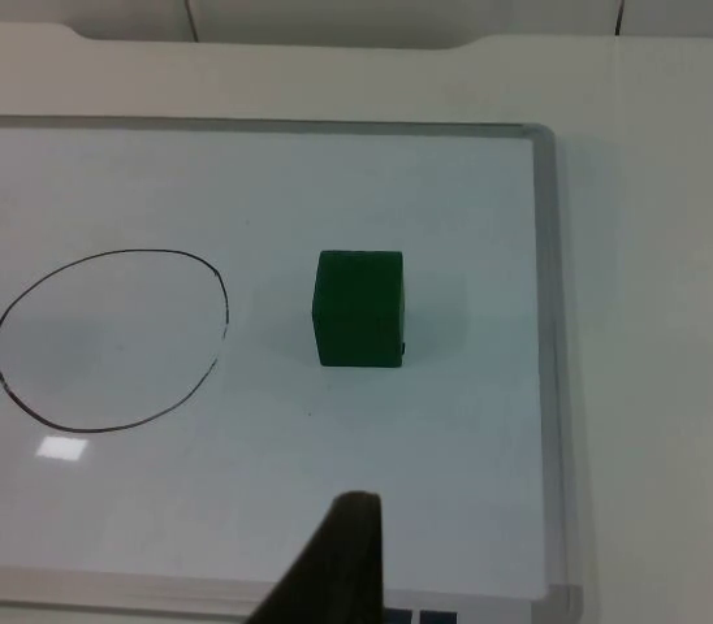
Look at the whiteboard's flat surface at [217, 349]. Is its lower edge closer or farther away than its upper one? Closer.
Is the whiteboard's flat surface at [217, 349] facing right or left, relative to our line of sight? Left.
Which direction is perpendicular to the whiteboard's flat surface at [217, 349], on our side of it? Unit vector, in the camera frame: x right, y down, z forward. x=-0.10, y=-0.66, z=-0.74
